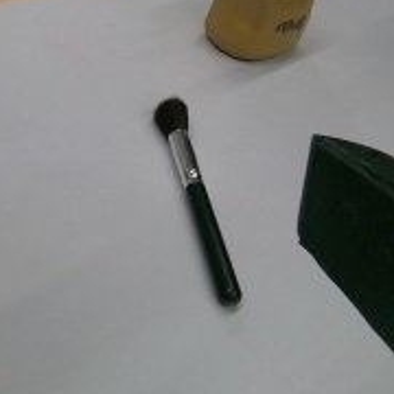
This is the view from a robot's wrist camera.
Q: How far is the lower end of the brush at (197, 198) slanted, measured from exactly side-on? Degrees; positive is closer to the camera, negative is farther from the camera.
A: 39
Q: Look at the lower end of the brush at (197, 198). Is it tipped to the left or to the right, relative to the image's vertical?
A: to the right
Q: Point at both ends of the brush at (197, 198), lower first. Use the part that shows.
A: (232, 305) and (165, 99)
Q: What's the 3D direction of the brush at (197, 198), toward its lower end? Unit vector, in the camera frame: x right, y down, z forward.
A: [0.23, 0.76, -0.61]
